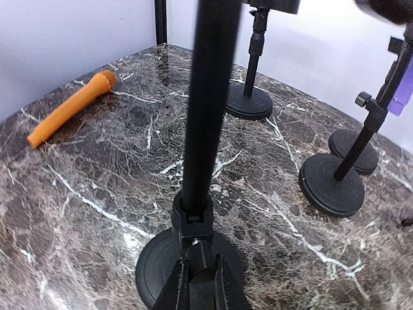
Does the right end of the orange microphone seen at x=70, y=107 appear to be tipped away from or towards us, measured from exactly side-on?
away from us
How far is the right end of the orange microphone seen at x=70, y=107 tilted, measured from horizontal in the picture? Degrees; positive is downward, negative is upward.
-39
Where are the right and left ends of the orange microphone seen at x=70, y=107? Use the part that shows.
x=114, y=74 and x=29, y=143
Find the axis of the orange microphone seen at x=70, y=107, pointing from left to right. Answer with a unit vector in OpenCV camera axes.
x=0.43, y=-0.67, z=0.60
